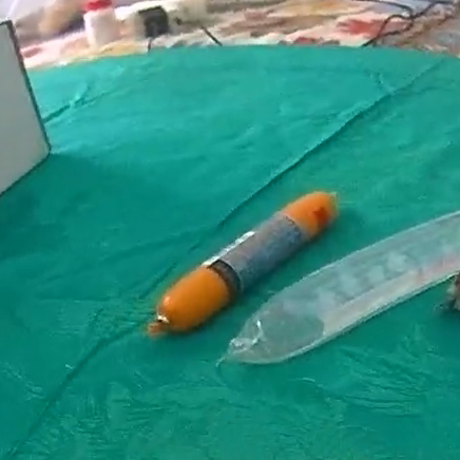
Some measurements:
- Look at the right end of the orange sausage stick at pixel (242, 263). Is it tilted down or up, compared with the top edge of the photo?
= up
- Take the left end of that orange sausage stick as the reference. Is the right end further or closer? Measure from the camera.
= further
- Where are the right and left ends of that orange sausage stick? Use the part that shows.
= (336, 197) and (152, 335)
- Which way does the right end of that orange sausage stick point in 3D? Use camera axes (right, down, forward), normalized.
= (0.64, -0.48, 0.60)
